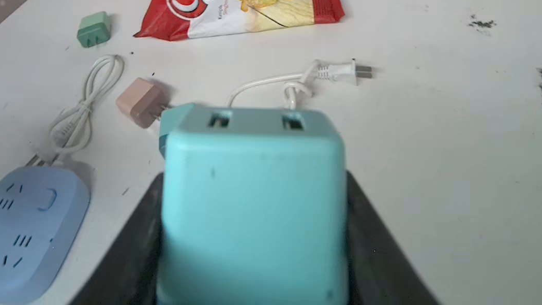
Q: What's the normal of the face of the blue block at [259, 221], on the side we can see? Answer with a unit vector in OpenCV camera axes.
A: x=0.03, y=0.32, z=-0.95
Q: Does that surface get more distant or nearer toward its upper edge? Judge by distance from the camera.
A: nearer
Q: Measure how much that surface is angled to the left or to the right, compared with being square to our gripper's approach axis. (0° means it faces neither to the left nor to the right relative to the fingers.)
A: 2 deg left
